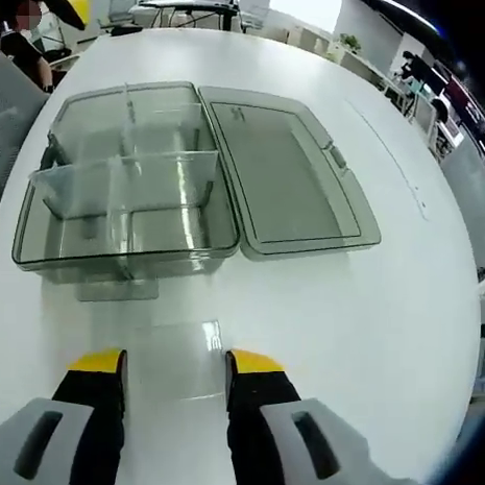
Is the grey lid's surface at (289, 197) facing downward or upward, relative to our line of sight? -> Up
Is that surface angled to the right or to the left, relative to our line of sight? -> Right
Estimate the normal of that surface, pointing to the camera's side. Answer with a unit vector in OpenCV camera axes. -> [0.26, -0.37, -0.89]
